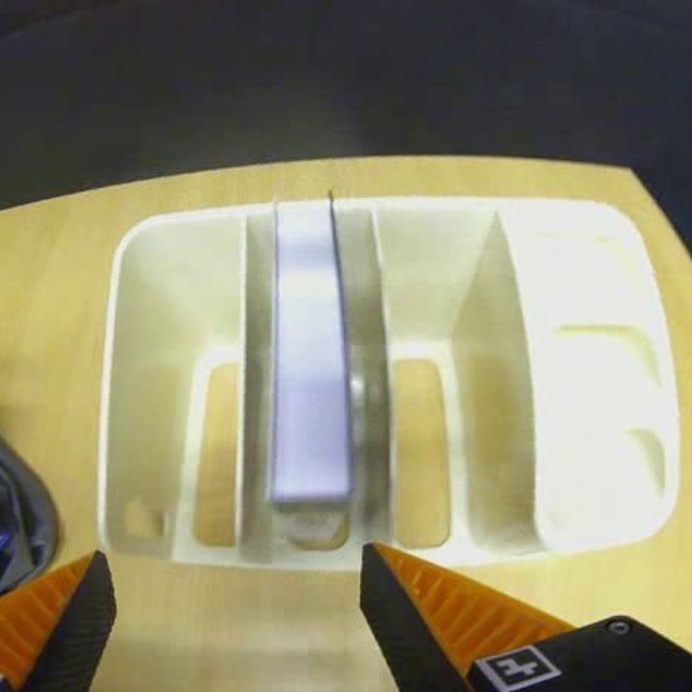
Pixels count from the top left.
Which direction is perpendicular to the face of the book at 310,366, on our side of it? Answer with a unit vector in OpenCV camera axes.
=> (0.06, -0.50, -0.86)
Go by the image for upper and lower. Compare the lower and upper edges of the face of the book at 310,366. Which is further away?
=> the upper edge
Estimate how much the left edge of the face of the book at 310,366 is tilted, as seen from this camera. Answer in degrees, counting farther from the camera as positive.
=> 0
